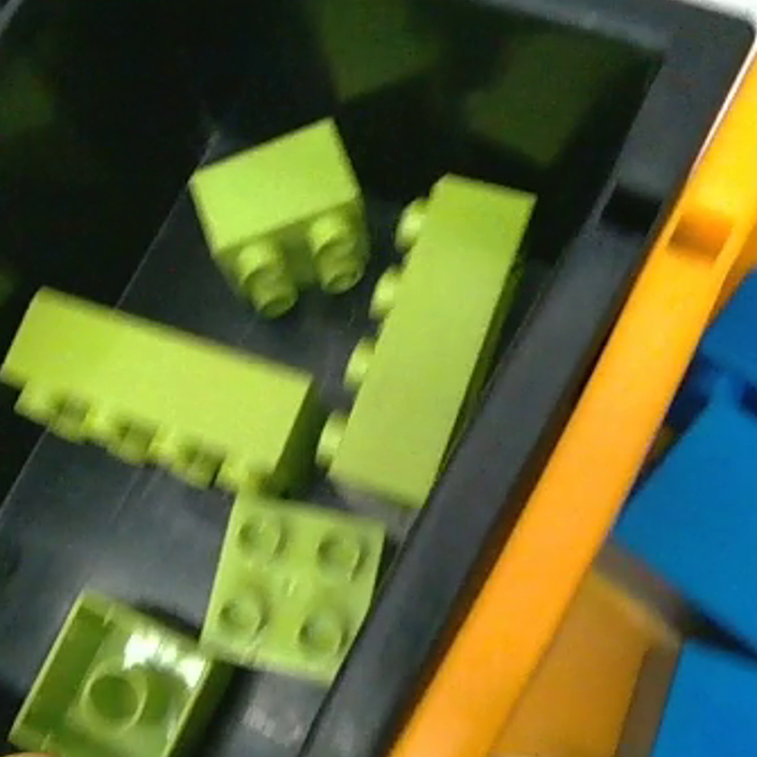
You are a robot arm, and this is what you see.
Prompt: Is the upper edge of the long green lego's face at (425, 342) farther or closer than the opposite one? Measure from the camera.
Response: Farther

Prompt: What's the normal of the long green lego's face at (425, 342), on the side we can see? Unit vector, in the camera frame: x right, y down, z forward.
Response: x=-0.08, y=-0.31, z=-0.95

